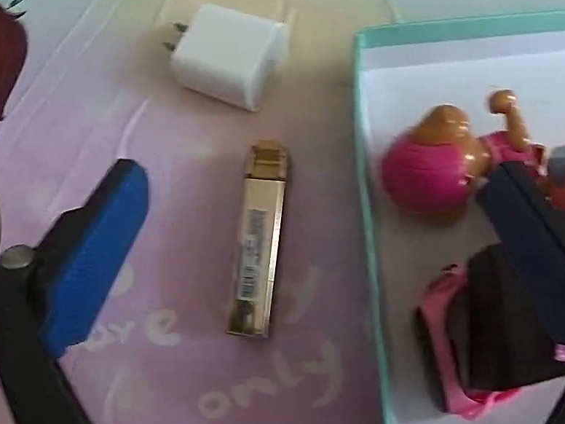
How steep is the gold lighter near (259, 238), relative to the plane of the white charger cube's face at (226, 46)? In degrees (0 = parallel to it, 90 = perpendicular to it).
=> 1°.
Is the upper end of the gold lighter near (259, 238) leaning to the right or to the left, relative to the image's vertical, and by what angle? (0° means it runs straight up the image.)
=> Right by 7°.
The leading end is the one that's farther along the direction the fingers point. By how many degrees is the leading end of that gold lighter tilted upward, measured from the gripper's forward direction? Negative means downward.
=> 41
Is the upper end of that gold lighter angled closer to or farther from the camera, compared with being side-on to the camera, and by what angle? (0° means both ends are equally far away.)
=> Farther by 8°.
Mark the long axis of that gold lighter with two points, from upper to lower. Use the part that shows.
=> (271, 140) and (248, 336)
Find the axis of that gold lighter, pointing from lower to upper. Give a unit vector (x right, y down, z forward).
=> x=0.10, y=-0.97, z=0.20
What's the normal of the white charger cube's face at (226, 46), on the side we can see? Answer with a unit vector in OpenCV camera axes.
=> x=-0.11, y=-0.20, z=-0.97
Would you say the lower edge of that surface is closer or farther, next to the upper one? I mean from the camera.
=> Closer.
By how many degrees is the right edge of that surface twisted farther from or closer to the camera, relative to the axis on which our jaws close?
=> Closer by 4°.
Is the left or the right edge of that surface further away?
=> Left.
